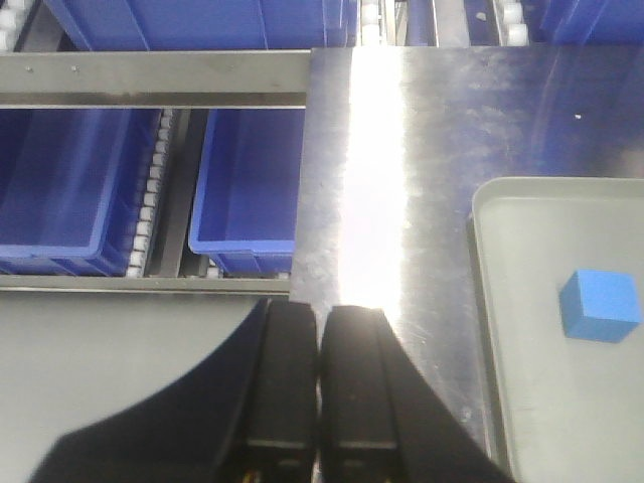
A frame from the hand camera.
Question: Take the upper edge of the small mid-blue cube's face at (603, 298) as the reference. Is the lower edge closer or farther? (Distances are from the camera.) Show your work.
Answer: Normal (right, down, forward): x=-0.01, y=-0.53, z=-0.85
Result: Closer.

